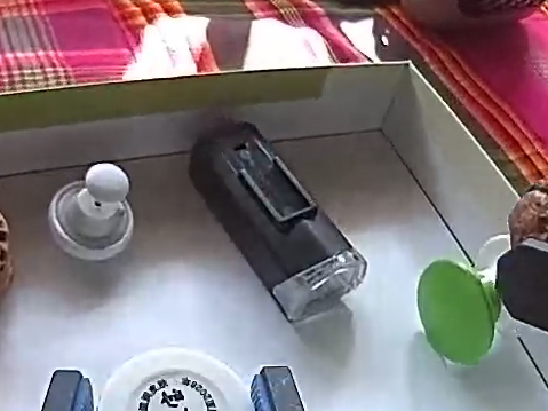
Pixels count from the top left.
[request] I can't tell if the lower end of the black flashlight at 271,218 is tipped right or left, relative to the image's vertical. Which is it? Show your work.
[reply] Ends: lower 334,307; upper 206,130
Result: Right
